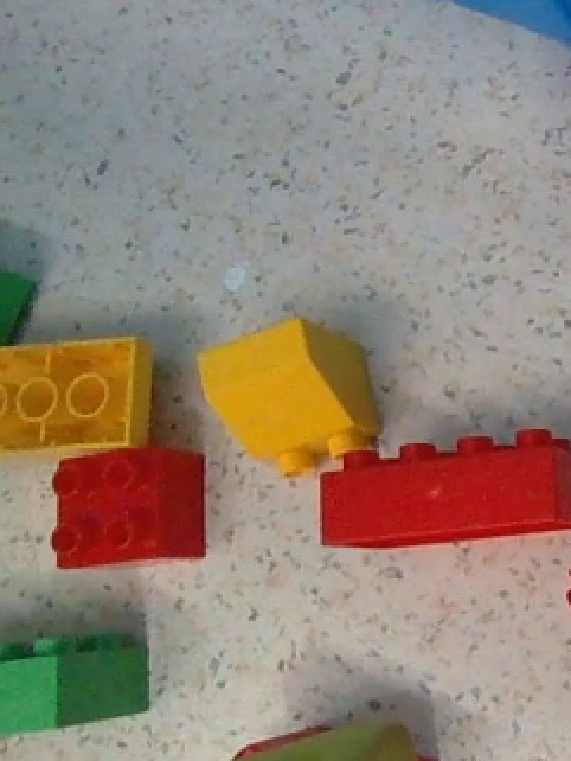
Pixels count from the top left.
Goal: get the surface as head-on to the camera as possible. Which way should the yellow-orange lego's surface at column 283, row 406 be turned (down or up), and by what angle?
Turn it 33° up

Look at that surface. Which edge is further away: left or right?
The left edge

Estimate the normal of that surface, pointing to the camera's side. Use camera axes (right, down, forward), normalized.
[-0.25, 0.50, -0.83]

